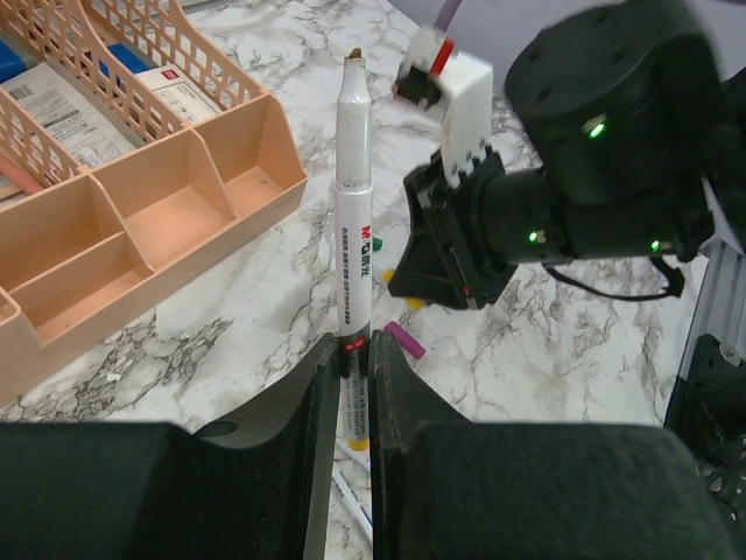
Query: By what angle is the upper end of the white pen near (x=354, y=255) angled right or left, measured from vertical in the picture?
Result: left by 1°
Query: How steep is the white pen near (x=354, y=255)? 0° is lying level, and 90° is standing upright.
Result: 55°
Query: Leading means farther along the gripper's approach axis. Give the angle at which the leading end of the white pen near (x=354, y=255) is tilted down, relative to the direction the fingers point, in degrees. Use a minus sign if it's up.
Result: -69
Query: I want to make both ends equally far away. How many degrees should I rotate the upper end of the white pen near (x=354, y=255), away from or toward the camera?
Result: turn it away from the camera by 30°
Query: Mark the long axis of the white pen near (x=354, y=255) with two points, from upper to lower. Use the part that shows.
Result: (x=351, y=48) and (x=357, y=450)
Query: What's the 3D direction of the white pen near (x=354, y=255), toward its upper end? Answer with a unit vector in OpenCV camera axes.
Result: (0.01, -0.88, -0.47)
